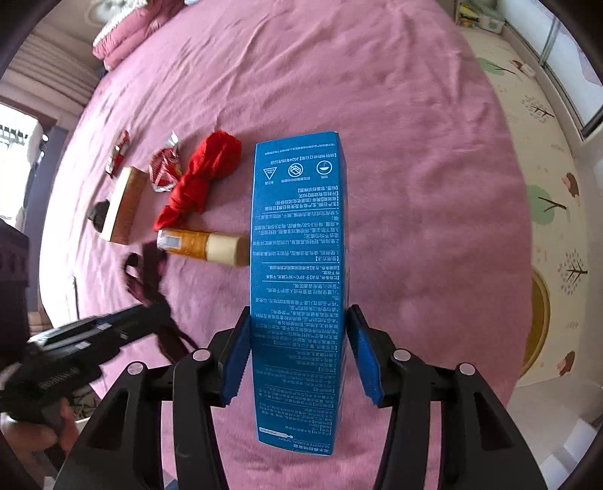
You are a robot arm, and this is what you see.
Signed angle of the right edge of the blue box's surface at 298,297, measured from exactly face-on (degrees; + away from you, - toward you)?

-18

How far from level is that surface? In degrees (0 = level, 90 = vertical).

2°

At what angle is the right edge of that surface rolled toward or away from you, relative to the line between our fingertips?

18° toward me

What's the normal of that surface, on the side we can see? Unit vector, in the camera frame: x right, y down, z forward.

[-0.30, -0.11, -0.95]

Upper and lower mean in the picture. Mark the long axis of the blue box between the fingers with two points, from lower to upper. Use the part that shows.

300,455 and 298,131

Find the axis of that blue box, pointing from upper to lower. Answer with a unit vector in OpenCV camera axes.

[0.01, 0.99, -0.11]

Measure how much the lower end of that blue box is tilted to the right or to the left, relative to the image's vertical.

0°

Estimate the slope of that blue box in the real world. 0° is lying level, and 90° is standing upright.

2°

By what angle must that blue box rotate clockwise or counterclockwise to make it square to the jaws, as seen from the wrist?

turn it 1° clockwise

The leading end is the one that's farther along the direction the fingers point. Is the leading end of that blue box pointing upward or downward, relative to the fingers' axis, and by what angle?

71° upward

